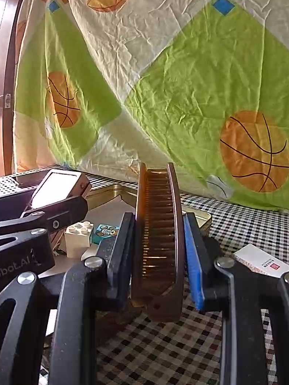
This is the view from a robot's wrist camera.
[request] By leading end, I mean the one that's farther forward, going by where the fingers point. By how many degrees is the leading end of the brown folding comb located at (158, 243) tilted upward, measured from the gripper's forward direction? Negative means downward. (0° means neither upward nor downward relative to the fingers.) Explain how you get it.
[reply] Ends: upper (157, 163); lower (158, 321)
Axis, lower to upper (right, down, forward): x=0.04, y=-0.80, z=0.60
Fingers: x=0.05, y=-0.39, z=0.92
Result: 30
